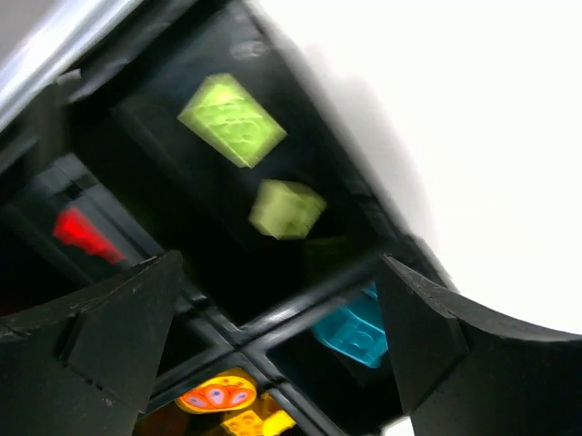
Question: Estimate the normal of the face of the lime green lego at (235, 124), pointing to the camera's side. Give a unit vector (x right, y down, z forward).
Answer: (0.00, 0.34, -0.94)

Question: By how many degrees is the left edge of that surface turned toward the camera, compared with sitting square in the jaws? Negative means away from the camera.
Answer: 0

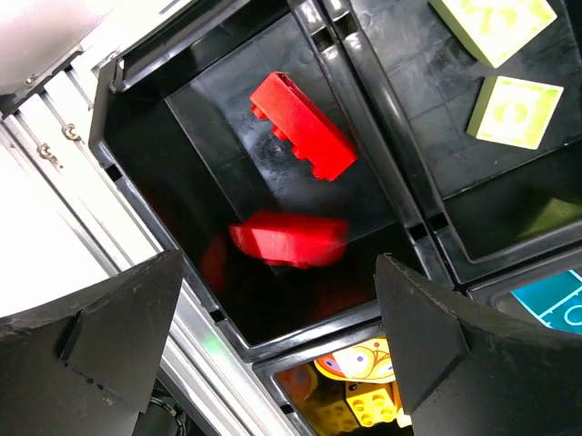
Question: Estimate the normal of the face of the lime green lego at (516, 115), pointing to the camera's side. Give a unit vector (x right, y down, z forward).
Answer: (-0.21, 0.36, -0.91)

